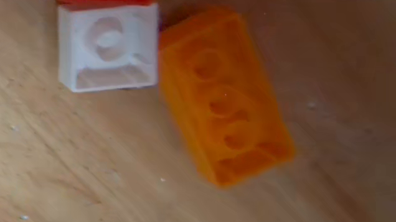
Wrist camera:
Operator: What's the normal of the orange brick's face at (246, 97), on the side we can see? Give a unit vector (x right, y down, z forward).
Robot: (0.57, 0.47, -0.67)
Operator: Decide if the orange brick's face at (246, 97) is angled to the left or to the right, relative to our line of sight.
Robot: to the right
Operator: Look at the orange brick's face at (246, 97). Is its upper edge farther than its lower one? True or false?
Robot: false
